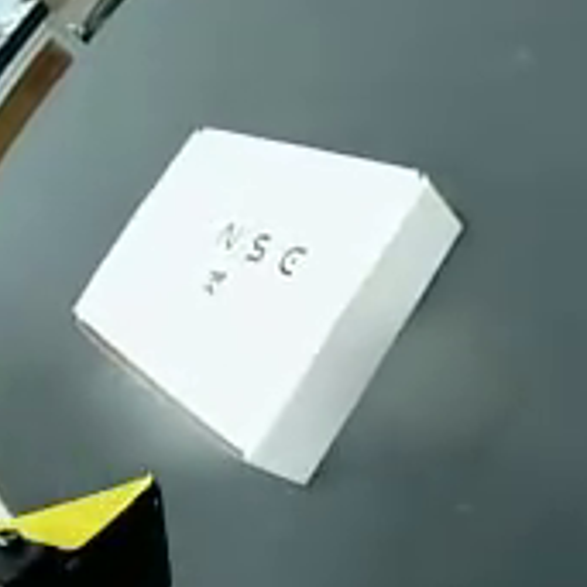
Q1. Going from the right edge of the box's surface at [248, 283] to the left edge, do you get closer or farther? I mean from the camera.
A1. Farther.

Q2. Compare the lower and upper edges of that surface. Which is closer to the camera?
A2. Lower.

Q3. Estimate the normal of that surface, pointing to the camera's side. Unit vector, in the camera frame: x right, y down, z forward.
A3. (-0.60, -0.46, -0.66)

